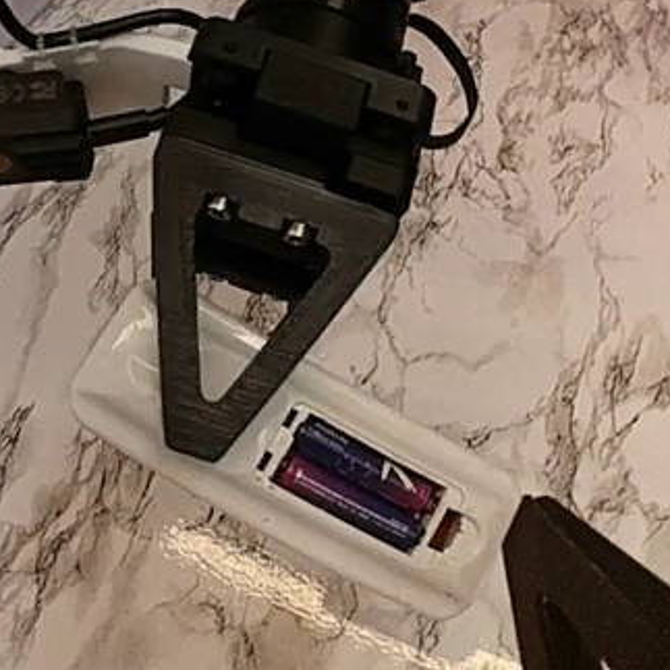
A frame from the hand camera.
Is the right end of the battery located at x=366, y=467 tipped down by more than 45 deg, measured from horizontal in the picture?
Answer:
no
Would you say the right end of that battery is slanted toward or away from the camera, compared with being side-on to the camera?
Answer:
away
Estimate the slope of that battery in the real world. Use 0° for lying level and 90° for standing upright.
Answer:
32 deg
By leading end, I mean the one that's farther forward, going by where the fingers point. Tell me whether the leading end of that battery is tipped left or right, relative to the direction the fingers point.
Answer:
left
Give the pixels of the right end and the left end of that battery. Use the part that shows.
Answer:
x=436, y=504 and x=297, y=429
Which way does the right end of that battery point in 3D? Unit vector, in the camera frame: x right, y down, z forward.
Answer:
[0.86, 0.50, 0.13]
